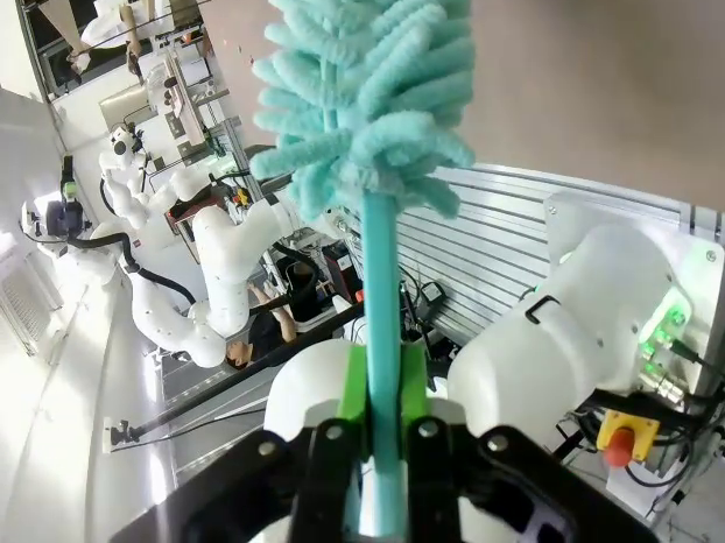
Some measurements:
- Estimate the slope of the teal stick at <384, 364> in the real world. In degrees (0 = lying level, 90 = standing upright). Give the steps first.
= Ends: upper <379, 192>; lower <387, 535>
Axis, lower to upper (right, down, forward): x=-0.03, y=-0.99, z=-0.10
Up: x=-0.83, y=0.49, z=-0.27
Result: 26°
